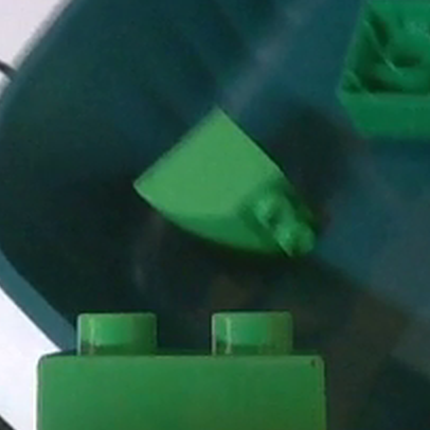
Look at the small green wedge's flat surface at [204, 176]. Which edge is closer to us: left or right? right
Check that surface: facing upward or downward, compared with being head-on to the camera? up
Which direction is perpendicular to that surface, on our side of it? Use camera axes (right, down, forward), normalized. x=-0.40, y=-0.40, z=-0.82
